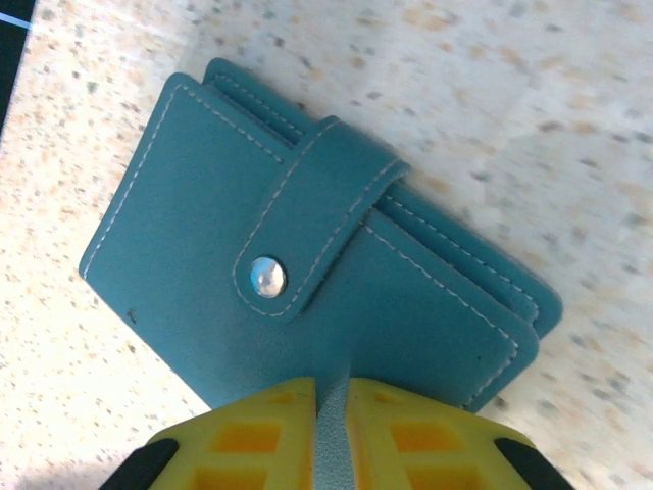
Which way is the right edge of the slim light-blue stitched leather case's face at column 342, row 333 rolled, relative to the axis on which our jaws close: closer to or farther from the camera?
Closer.
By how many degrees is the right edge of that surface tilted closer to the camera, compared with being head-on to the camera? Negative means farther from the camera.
19
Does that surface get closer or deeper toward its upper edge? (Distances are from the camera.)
Closer.
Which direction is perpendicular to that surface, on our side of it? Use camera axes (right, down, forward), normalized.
[-0.36, 0.07, -0.93]
